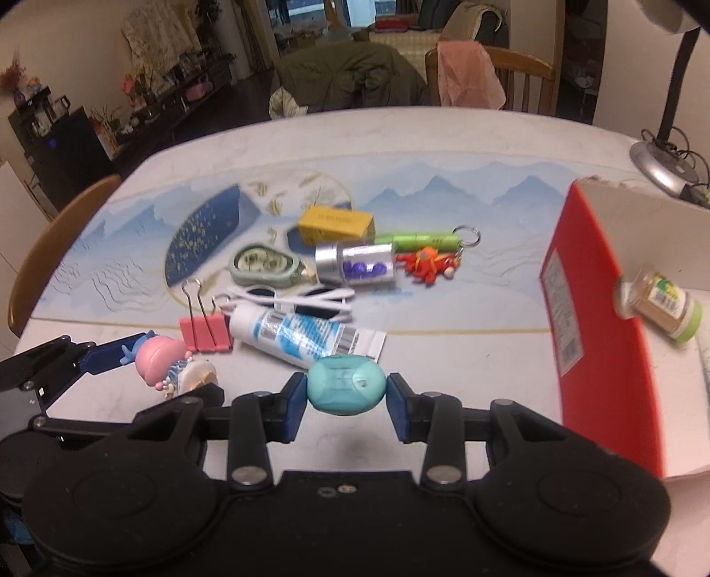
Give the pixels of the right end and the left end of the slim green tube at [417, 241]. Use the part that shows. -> [460, 243] and [374, 240]
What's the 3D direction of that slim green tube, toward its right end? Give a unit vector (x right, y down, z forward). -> (0.99, 0.02, -0.14)
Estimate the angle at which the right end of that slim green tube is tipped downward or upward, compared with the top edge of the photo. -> 1° down
